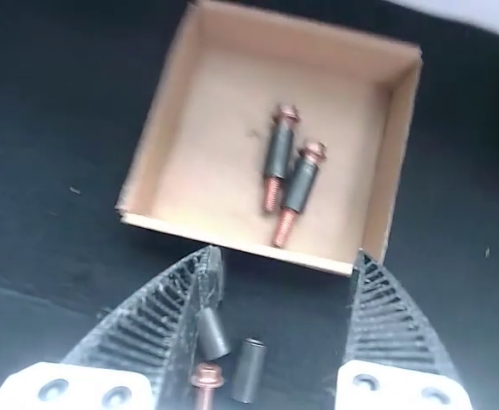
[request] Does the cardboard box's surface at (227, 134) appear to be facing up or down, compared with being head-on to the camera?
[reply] up
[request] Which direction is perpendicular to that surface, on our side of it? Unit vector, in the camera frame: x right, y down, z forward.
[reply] (0.04, -0.20, -0.98)
